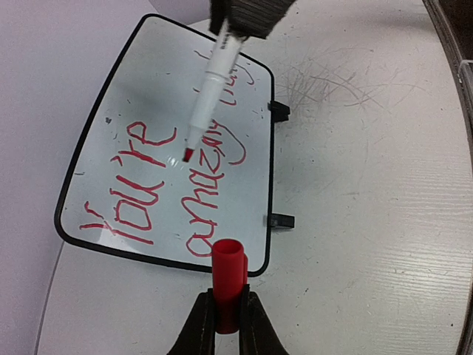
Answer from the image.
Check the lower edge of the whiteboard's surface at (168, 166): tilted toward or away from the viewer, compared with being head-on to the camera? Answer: Toward
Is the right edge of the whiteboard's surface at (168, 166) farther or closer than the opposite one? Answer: Farther
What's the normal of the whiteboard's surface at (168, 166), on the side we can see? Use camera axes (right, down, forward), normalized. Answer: (0.52, -0.29, -0.80)
